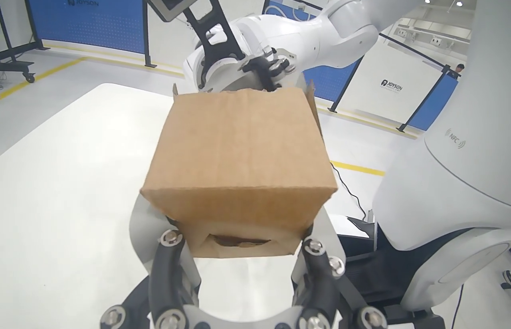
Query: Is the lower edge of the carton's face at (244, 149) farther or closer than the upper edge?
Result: closer
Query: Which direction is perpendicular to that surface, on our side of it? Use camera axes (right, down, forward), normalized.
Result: (0.01, -0.69, -0.73)
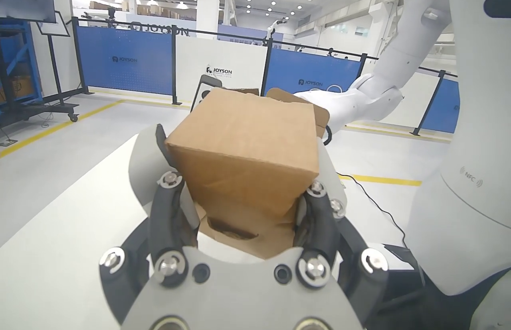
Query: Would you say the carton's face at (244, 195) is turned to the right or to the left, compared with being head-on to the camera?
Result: to the left
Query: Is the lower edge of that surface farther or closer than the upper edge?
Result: farther
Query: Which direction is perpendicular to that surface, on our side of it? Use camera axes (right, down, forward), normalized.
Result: (-0.17, 0.66, -0.73)
